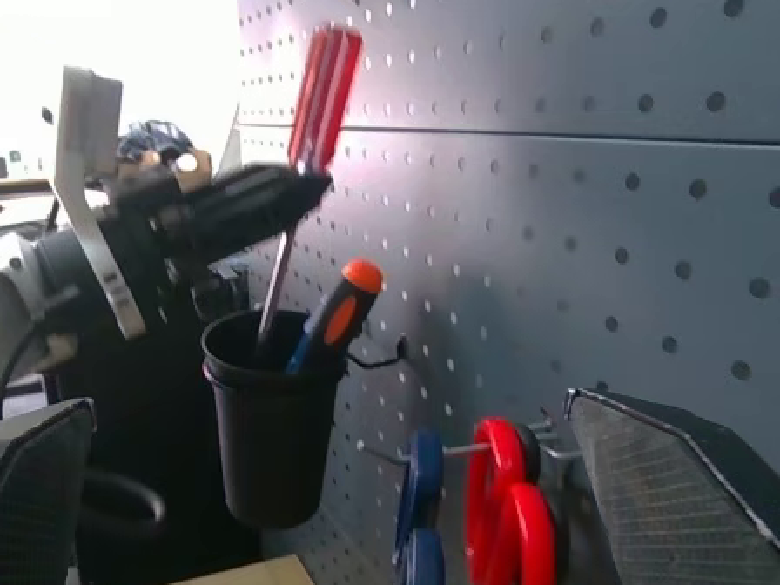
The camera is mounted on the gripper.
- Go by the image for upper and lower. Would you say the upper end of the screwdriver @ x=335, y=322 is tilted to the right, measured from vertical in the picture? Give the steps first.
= Ends: upper x=374, y=264; lower x=297, y=379
Result: Yes.
